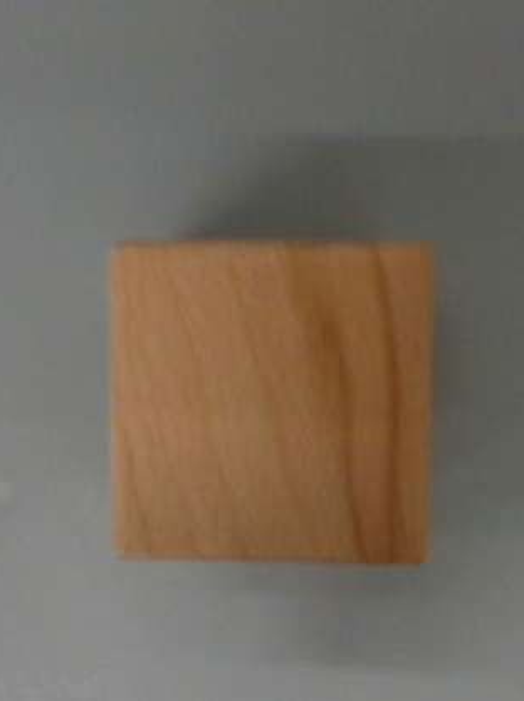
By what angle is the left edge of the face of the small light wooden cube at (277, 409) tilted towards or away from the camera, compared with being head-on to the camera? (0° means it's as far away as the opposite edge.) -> 1 degree away
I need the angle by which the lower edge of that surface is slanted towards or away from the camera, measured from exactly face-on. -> 4 degrees away
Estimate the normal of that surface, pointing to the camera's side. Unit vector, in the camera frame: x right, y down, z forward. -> (-0.03, 0.01, -1.00)
